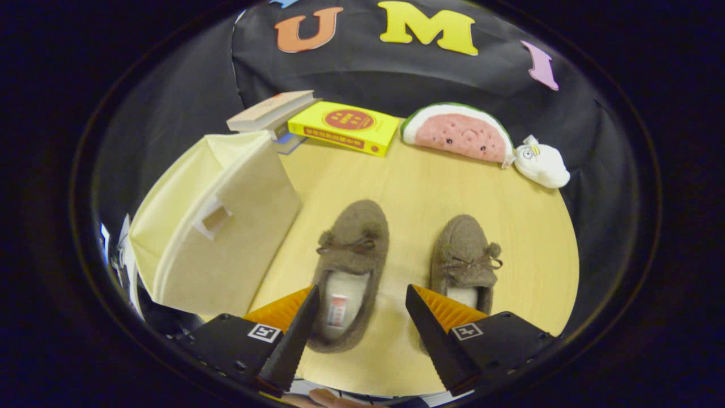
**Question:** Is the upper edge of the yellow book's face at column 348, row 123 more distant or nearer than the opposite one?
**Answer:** more distant

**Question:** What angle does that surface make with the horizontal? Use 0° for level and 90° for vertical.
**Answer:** 10 deg

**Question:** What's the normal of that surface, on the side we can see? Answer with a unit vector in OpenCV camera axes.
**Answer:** [0.15, -0.52, -0.84]

